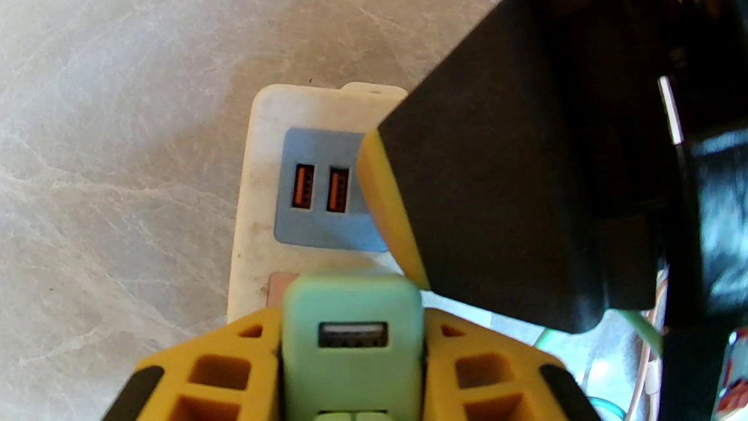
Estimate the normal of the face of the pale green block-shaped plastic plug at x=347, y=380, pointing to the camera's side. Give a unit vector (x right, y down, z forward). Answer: x=0.07, y=-0.07, z=-1.00
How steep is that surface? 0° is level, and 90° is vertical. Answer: 2°
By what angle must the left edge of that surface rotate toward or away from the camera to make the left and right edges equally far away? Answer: turn it away from the camera by 1°
